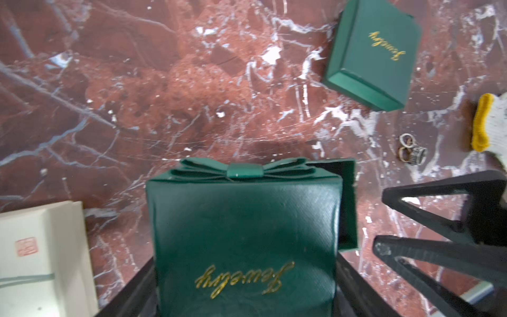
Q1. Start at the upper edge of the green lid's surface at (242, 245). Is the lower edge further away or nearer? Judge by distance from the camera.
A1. Further away

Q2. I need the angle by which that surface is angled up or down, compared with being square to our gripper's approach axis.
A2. Up by 20°

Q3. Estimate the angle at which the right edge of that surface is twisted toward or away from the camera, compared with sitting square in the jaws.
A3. Away from the camera by 3°

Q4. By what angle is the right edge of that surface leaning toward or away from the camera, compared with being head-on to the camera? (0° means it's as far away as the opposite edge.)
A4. 0°

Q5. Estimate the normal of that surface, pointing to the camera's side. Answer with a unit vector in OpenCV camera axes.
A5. (0.06, 0.13, -0.99)

